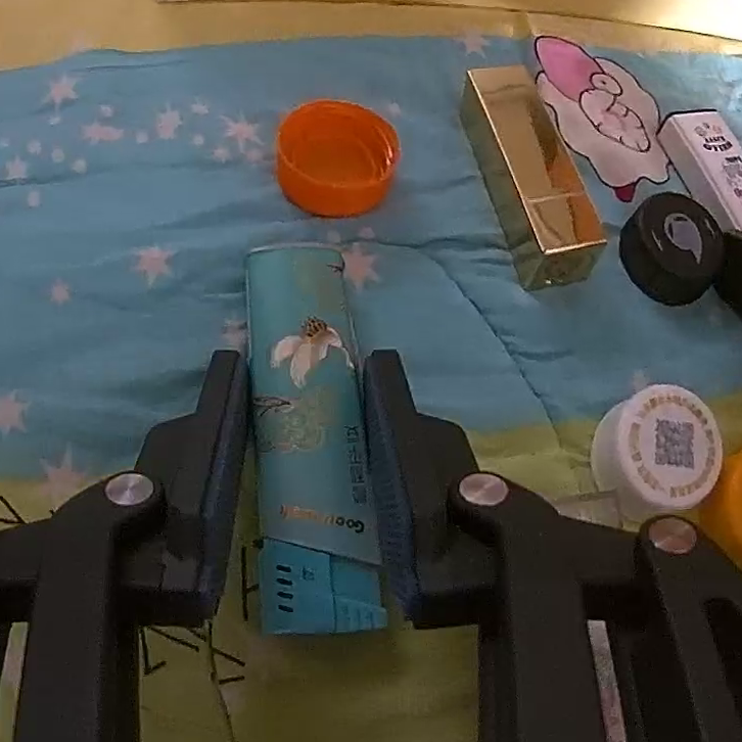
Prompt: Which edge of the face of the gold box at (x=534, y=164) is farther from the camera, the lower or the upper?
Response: the upper edge

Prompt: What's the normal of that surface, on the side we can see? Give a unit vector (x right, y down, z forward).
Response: [0.06, -0.33, -0.94]

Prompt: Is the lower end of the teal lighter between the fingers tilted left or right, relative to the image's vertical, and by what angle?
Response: right by 6 degrees

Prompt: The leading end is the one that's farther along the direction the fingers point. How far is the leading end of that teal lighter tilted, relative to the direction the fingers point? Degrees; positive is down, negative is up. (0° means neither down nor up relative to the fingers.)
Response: -39

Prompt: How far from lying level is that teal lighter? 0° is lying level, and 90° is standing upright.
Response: 1 degree

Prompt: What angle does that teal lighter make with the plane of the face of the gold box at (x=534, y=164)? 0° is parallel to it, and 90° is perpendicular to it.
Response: 1 degree

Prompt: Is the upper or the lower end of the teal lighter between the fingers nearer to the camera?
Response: the lower end

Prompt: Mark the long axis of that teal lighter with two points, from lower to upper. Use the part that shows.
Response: (x=326, y=635) and (x=287, y=246)

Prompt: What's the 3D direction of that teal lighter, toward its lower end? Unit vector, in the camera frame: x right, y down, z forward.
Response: [0.14, 0.93, -0.34]

